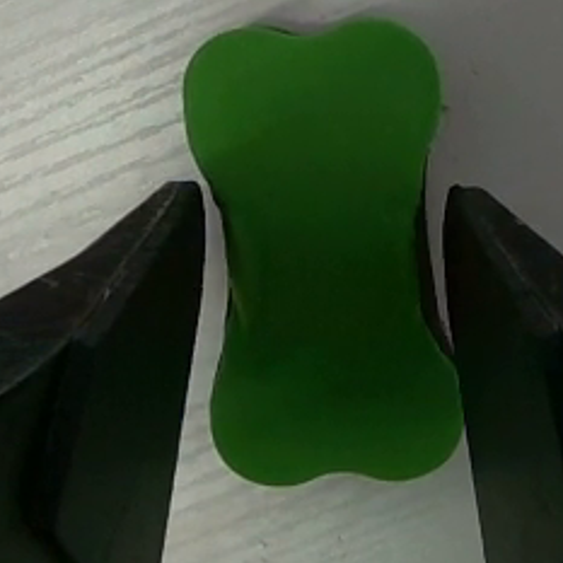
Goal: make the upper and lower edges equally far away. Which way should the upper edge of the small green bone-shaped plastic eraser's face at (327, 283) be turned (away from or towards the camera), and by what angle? Turn it away from the camera by 17 degrees
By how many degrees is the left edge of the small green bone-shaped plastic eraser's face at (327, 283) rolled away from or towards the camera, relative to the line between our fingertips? Away by 2 degrees
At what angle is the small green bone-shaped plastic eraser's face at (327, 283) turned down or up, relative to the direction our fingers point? Up by 46 degrees
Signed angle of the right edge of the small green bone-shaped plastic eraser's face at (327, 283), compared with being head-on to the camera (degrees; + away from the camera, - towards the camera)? -1
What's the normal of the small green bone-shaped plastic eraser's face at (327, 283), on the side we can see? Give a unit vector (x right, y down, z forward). (-0.07, 0.28, -0.96)
